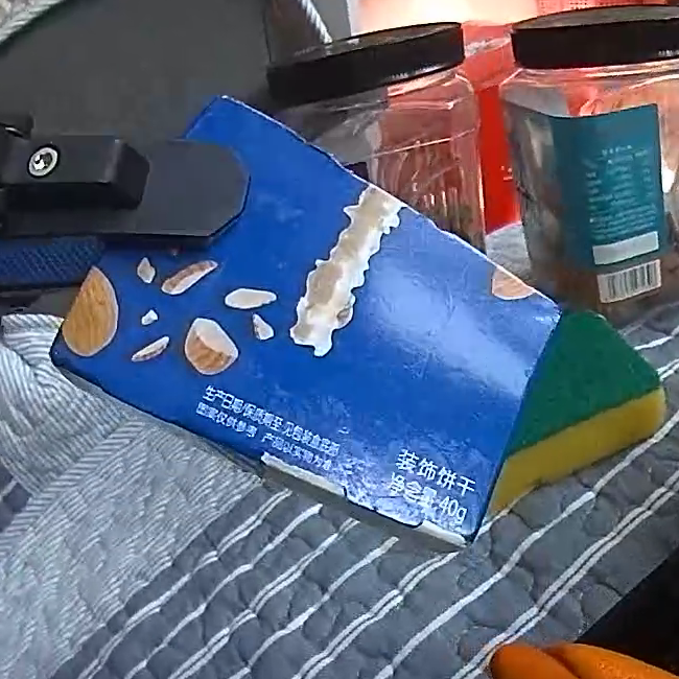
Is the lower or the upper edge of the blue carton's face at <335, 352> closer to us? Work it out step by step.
Normal (right, down, forward): (0.21, -0.26, -0.94)
Result: the lower edge
